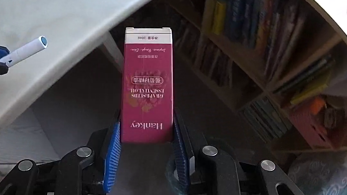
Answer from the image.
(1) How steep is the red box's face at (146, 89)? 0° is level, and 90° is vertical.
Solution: 8 degrees
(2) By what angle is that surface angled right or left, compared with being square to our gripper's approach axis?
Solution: left by 5 degrees
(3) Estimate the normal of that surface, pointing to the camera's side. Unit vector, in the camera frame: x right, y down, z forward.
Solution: (0.06, -0.09, -0.99)
